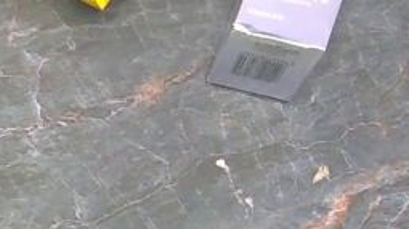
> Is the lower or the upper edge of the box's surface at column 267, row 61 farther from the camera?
Lower
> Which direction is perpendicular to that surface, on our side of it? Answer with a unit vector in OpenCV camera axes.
(-0.20, 0.74, -0.64)
